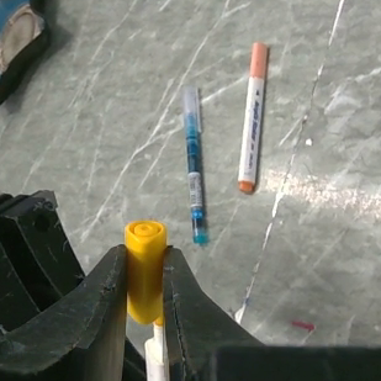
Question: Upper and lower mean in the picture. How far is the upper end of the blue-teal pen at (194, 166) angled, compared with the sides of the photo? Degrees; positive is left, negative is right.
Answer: 3

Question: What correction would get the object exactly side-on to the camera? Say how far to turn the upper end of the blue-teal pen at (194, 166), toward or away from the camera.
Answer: turn it 23° toward the camera

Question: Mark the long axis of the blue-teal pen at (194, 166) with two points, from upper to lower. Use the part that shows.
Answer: (190, 86) and (199, 245)

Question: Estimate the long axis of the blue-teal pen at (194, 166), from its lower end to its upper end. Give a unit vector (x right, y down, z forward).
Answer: x=-0.05, y=-0.94, z=0.33

